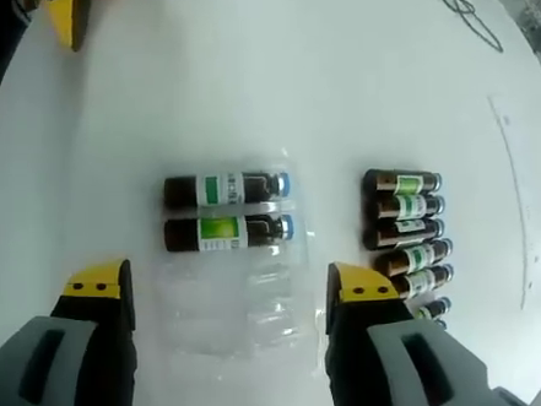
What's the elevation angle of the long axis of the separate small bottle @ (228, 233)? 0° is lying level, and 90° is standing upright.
1°

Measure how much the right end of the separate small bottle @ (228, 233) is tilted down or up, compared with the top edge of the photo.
4° up

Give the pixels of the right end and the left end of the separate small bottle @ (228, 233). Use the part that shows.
(293, 226) and (164, 236)

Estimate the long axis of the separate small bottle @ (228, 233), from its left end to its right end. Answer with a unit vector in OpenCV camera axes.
x=0.97, y=-0.09, z=0.22

